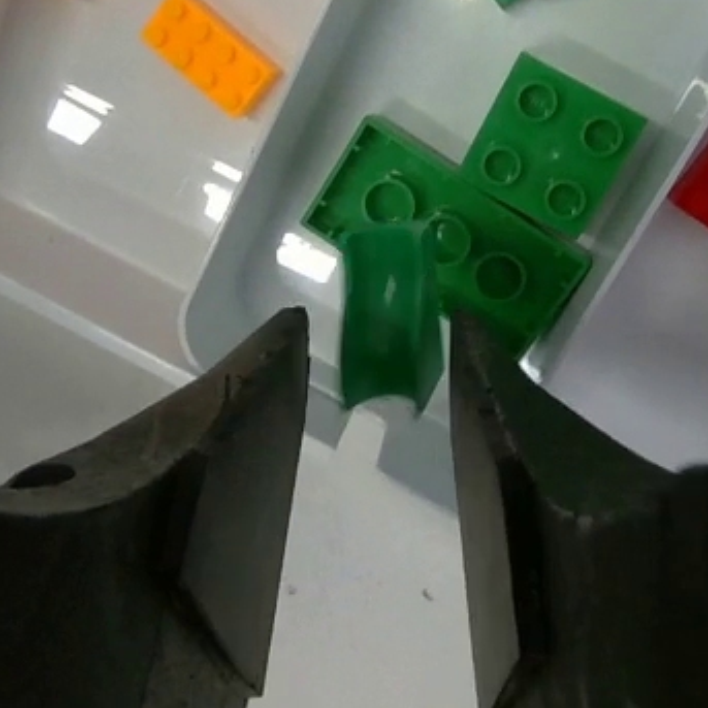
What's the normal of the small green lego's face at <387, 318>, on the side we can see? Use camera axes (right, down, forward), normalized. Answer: (-0.27, 0.08, -0.96)
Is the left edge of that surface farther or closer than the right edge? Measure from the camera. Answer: farther
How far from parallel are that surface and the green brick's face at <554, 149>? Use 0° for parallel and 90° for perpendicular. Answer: 15°
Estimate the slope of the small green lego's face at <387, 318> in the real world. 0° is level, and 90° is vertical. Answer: 18°
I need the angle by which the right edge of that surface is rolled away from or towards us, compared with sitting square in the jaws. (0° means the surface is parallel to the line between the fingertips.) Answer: 12° towards
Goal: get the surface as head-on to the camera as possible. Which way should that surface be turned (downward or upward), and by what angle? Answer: turn it 2° up
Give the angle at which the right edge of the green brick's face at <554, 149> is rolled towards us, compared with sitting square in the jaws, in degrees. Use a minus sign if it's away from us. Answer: 8
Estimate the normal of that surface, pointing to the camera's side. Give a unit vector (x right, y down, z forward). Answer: (-0.20, 0.33, -0.92)
